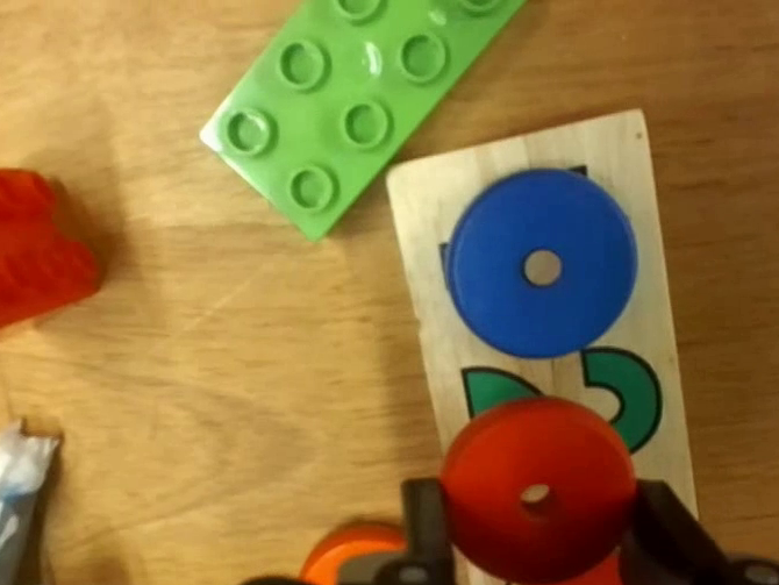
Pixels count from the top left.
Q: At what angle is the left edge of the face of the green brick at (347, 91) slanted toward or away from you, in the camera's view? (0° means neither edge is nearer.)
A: 4 deg away from me
